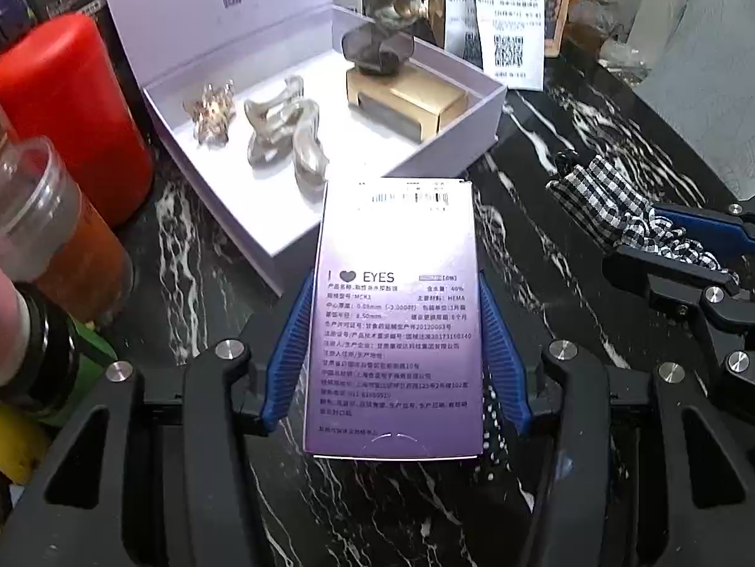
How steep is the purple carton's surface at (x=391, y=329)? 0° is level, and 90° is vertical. 11 deg.
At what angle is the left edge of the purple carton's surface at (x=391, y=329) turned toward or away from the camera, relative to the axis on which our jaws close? 0 deg.
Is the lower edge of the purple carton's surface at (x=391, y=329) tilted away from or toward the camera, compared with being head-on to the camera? Toward.
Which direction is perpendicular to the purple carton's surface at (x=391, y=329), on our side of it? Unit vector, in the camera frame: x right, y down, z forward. (-0.02, -0.27, -0.96)
